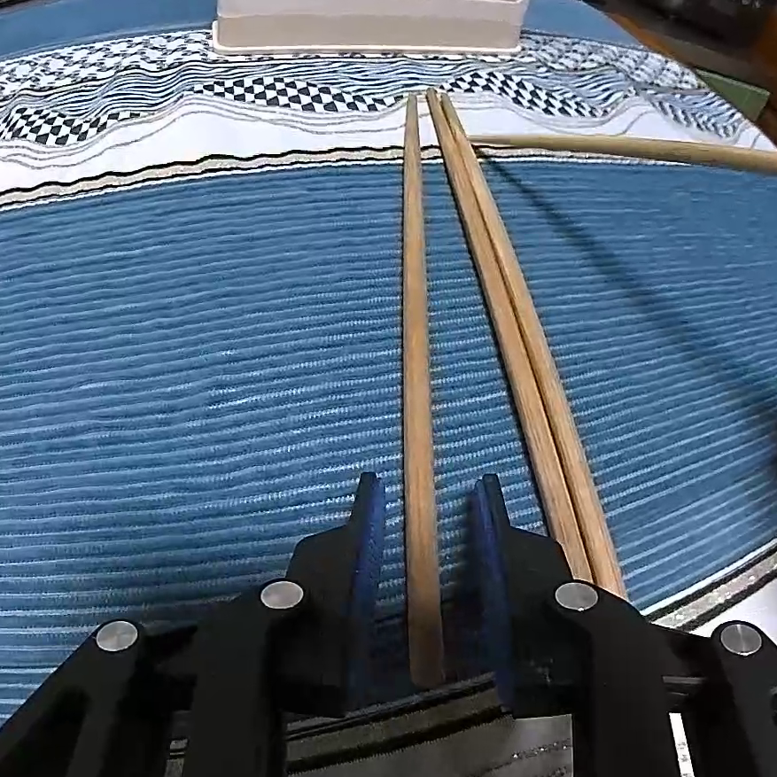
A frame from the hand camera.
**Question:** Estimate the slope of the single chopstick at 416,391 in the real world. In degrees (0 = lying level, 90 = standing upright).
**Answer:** 0°.

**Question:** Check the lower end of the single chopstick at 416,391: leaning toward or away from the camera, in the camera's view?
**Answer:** Toward.

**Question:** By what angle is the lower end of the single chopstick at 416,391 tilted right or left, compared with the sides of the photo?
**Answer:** Right by 1°.

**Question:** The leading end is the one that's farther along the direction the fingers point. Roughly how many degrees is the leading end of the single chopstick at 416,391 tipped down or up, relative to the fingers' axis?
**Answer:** Up by 39°.

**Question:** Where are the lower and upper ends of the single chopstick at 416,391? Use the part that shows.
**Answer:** 425,685 and 411,95

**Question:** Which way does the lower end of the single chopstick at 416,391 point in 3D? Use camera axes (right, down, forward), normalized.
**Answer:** (-0.01, 0.85, -0.53)

